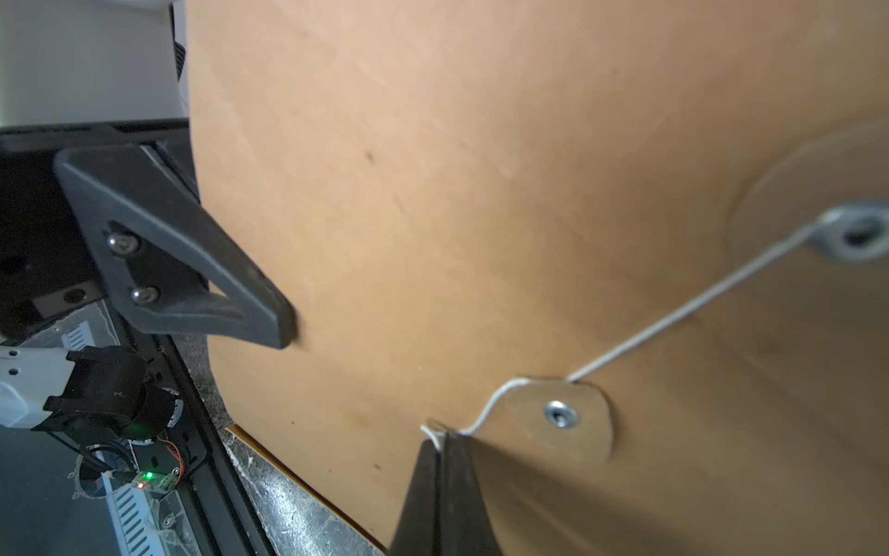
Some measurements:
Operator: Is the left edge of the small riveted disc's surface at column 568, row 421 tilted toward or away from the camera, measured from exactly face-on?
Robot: Away from the camera.
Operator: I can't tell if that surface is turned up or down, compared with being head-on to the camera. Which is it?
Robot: Down.
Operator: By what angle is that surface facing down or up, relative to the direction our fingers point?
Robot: 5 deg down.
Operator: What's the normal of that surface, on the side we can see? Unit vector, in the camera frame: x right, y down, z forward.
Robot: (-0.38, 0.48, -0.79)
